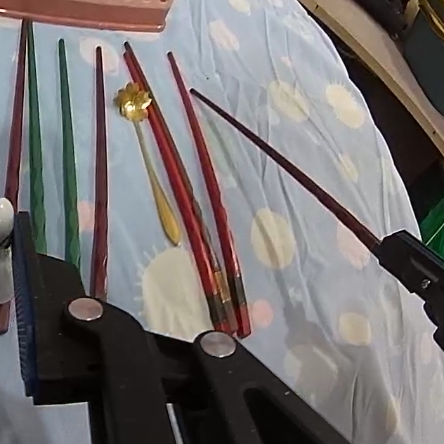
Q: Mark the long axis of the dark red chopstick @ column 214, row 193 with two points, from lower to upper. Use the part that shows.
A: column 244, row 337 and column 169, row 52
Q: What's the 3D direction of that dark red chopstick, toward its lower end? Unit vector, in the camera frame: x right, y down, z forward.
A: [0.25, 0.90, -0.37]
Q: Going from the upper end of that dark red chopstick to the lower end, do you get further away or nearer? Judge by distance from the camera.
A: nearer
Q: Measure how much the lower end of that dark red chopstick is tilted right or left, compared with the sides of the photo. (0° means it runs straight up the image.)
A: right by 15°
